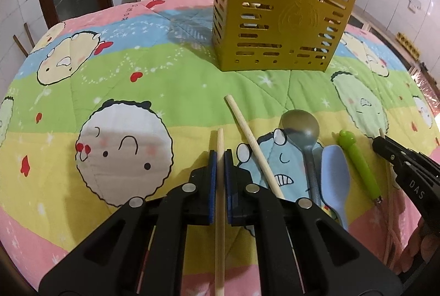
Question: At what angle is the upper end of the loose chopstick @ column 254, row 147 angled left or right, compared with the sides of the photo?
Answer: Left by 27 deg.

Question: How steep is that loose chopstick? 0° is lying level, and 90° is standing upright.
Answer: 2 deg.

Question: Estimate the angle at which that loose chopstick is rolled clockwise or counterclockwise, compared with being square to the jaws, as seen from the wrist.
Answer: Counterclockwise by 30 deg.

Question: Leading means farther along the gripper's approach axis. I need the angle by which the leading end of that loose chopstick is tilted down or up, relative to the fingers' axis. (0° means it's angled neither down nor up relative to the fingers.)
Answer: Up by 41 deg.

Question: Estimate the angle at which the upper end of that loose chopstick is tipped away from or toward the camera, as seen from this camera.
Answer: Away by 17 deg.

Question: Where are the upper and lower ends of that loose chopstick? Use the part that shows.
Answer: column 227, row 95 and column 280, row 199

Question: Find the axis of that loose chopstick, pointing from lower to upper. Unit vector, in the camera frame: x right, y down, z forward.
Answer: (-0.36, -0.87, 0.34)

